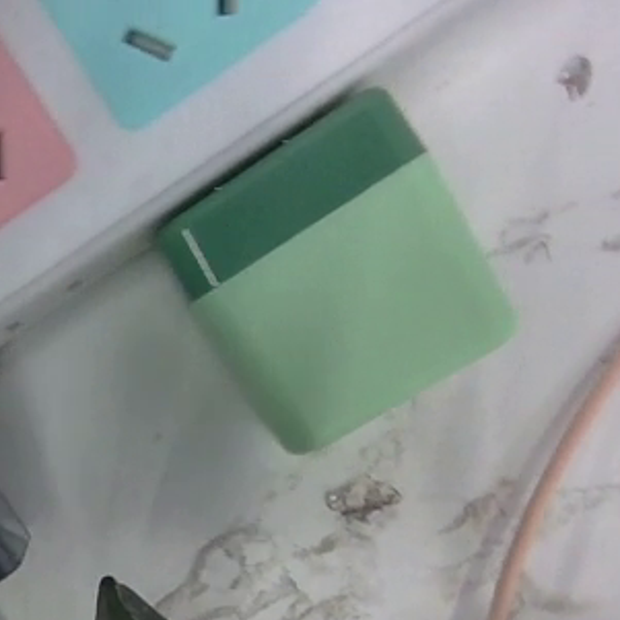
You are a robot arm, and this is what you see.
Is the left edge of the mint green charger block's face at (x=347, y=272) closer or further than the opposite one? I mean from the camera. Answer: Closer
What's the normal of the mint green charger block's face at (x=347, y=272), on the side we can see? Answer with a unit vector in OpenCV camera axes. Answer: [0.21, 0.02, -0.98]
